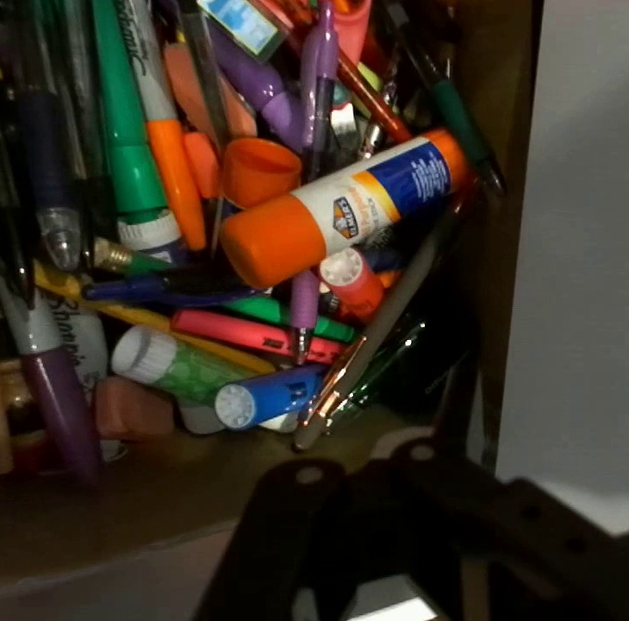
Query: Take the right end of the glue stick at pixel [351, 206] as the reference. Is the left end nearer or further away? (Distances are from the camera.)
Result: nearer
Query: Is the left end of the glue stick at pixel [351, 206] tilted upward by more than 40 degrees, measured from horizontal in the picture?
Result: no
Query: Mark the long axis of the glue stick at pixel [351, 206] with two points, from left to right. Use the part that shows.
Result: [232, 264] and [462, 151]
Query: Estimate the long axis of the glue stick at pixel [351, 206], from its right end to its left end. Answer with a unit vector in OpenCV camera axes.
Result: [-0.82, 0.50, -0.29]
